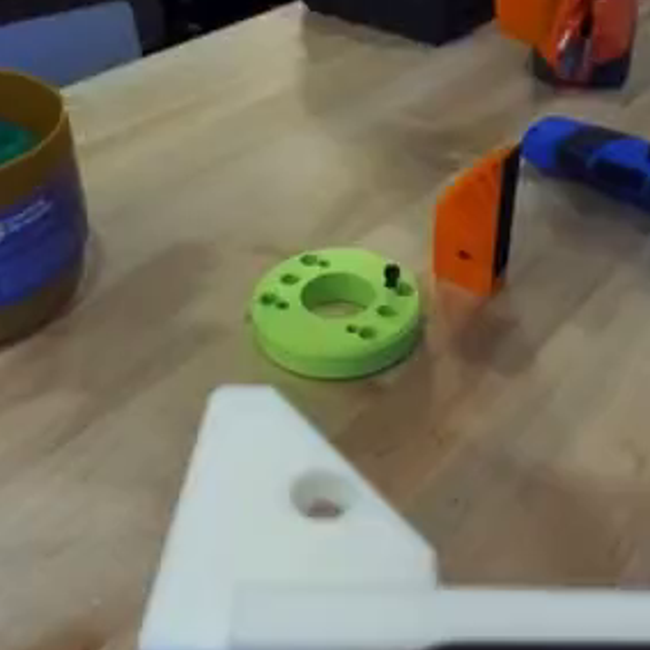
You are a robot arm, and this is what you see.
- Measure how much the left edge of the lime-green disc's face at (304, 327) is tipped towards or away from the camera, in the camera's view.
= Away from the camera by 5 degrees.
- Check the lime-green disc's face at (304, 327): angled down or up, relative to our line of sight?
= Up.
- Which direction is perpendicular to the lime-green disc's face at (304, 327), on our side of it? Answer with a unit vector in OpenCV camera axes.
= [-0.05, -0.75, -0.66]
